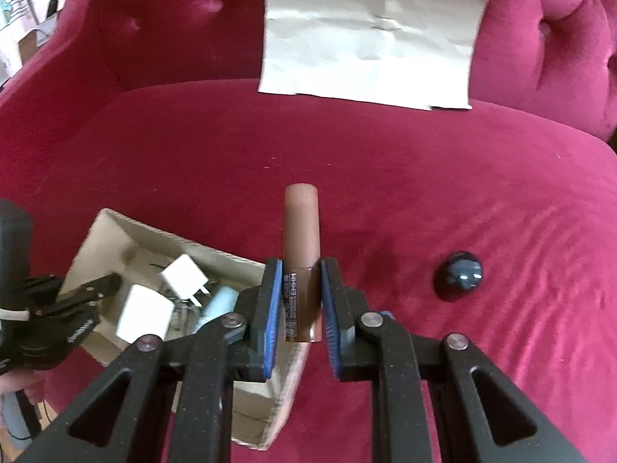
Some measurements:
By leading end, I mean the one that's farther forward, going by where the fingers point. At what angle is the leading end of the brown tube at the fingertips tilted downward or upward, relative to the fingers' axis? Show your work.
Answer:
Ends: upper column 301, row 183; lower column 302, row 342
Axis, lower to upper (right, down, forward): (-0.01, -0.94, 0.35)
Fingers: (-0.02, -0.38, 0.92)
Result: 47° up
